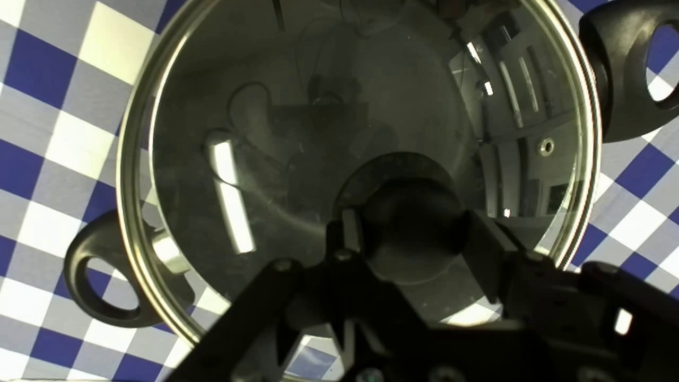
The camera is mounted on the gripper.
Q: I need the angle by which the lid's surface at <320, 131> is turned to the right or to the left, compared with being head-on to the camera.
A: 8° right
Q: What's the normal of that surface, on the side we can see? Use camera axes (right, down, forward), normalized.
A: (0.18, 0.26, -0.95)
